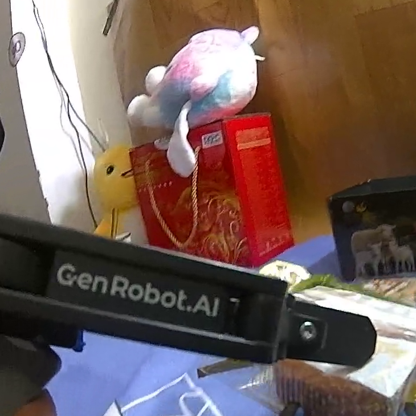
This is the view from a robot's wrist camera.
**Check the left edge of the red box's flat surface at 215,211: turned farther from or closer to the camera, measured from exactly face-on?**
farther

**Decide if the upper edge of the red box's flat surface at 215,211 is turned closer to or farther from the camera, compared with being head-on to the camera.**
closer

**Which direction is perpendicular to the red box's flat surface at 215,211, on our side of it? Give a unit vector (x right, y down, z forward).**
(-0.65, 0.23, -0.72)

